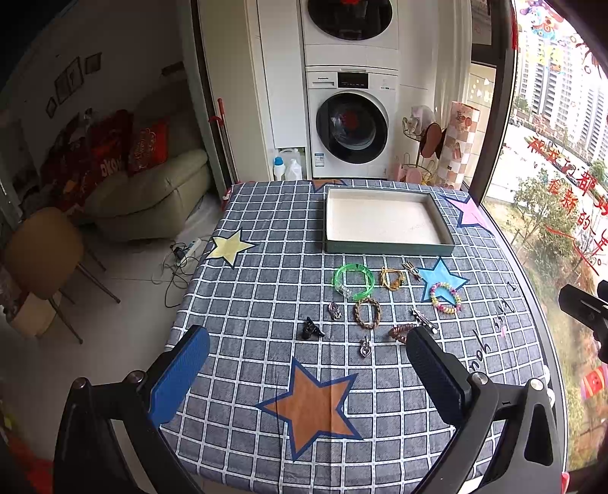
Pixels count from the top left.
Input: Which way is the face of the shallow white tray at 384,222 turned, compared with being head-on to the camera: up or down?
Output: up
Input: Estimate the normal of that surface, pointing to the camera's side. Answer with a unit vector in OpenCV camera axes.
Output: x=-0.08, y=-0.70, z=-0.71
